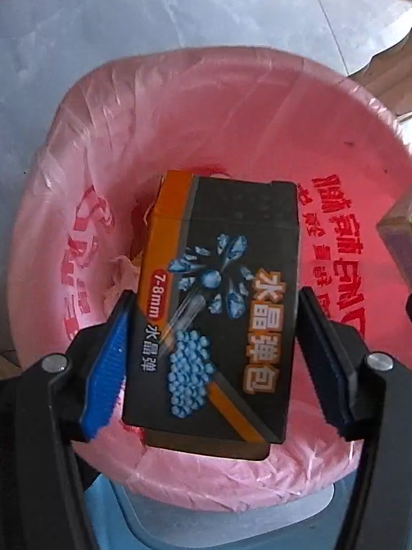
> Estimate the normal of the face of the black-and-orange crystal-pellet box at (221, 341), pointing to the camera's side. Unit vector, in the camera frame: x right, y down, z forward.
x=-0.04, y=-0.16, z=-0.99
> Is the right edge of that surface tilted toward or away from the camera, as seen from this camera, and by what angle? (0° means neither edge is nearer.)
0 degrees
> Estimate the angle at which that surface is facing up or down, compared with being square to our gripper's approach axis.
Up by 35 degrees
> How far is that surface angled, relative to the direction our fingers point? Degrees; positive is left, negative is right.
1
